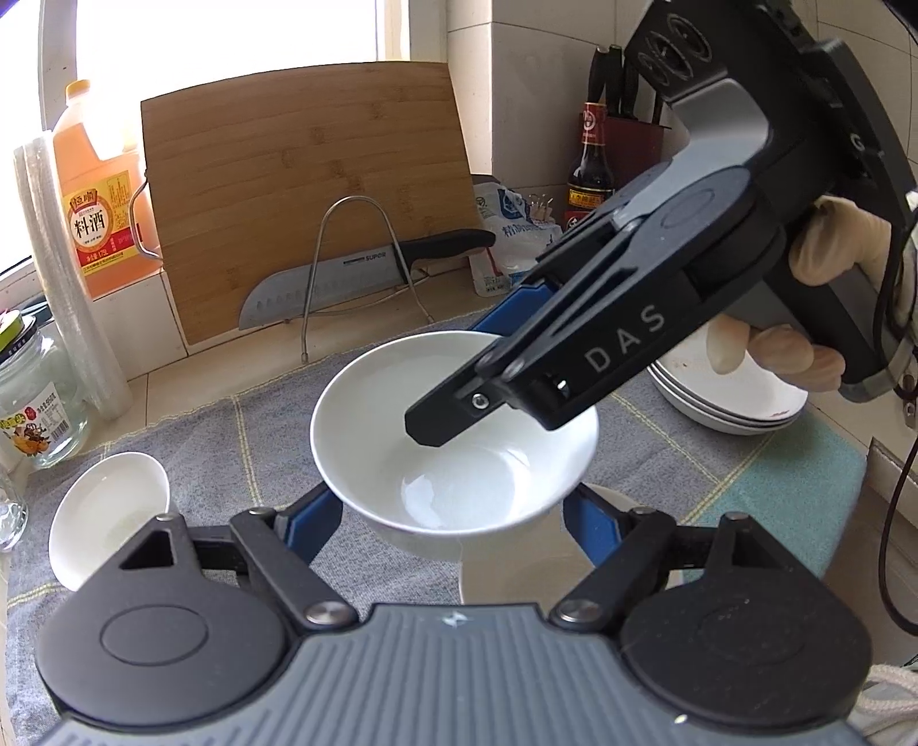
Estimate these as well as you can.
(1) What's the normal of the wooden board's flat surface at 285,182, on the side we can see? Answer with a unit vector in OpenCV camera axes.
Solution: [0.57, 0.19, -0.80]
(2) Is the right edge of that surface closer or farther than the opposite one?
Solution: Farther.
